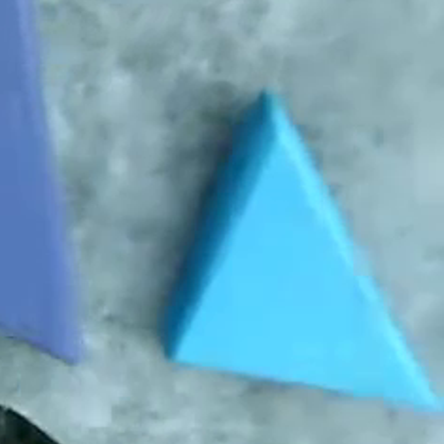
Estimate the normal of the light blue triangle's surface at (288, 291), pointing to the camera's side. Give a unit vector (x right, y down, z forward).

[0.24, 0.45, -0.86]

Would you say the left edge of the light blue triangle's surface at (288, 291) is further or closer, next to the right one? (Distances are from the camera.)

closer

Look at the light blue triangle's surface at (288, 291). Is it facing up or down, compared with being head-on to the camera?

down

